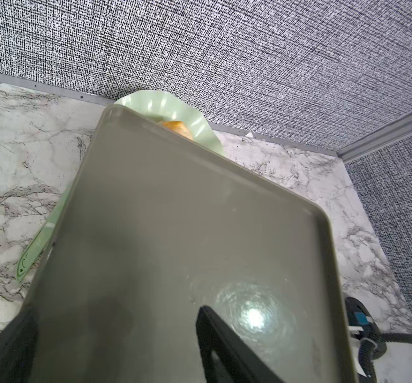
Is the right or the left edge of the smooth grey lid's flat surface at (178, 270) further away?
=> the right edge
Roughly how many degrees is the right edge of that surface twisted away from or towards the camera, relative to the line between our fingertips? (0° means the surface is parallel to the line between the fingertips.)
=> away from the camera by 16°
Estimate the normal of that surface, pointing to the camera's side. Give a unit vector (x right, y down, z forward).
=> [0.60, -0.37, -0.71]
